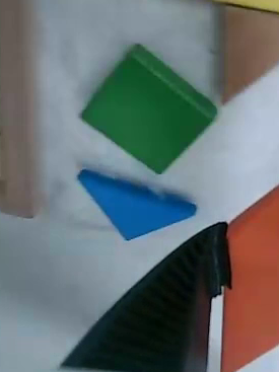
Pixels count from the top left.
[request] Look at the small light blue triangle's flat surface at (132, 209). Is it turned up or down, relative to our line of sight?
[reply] down
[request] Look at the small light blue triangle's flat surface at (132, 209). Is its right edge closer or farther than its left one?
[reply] closer
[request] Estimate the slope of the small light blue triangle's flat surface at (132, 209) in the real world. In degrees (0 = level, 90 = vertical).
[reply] 2°
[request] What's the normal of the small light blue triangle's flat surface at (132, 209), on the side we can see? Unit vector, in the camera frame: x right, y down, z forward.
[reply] (-0.33, 0.58, -0.75)
